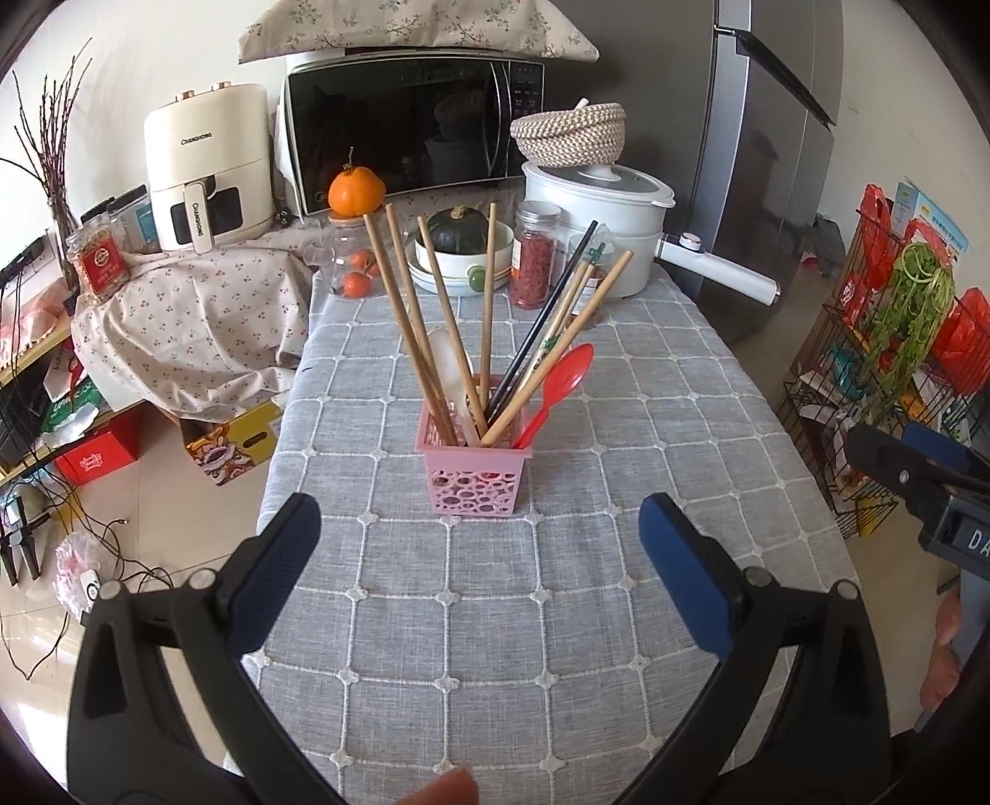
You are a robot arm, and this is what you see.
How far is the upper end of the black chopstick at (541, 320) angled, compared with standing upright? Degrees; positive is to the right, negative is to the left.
22
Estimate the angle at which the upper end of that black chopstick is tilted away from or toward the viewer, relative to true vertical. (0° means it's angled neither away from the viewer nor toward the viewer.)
away by 22 degrees
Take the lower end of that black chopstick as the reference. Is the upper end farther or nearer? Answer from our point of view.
nearer
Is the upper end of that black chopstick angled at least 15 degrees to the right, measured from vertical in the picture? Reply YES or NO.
YES
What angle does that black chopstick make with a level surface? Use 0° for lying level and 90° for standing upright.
60 degrees
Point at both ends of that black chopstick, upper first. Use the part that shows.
(595, 220) and (486, 420)
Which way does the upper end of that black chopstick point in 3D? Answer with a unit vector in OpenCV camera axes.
[0.44, -0.79, -0.43]
